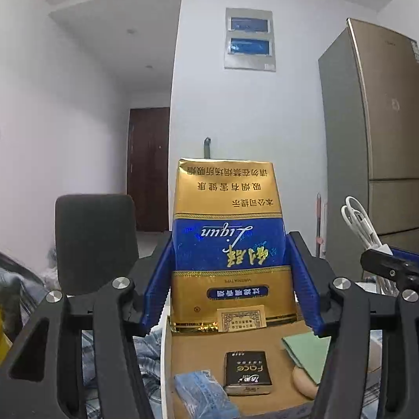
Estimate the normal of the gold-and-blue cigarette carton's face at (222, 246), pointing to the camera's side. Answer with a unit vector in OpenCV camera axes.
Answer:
(0.06, -0.37, -0.93)
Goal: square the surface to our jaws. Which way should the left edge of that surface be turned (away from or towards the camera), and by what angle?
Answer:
turn it away from the camera by 7°
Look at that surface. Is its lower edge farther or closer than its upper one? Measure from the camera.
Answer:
closer
